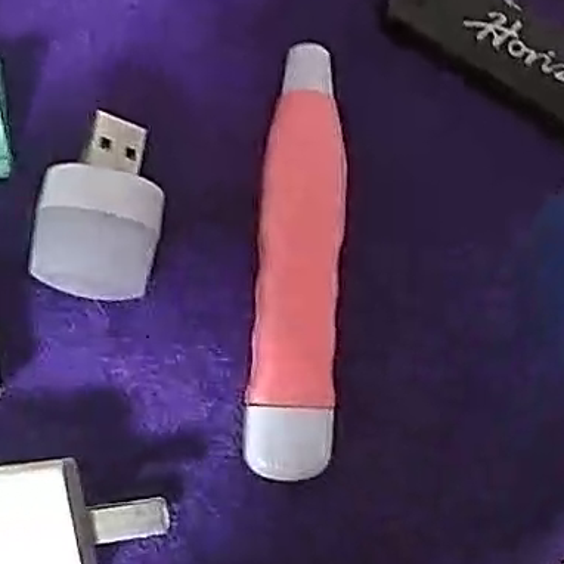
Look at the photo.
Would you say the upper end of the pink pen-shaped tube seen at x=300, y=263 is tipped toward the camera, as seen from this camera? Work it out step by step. Ends: upper x=309, y=44; lower x=287, y=480
Axis, lower to upper (right, down, forward): x=0.05, y=-0.98, z=0.17
Result: No
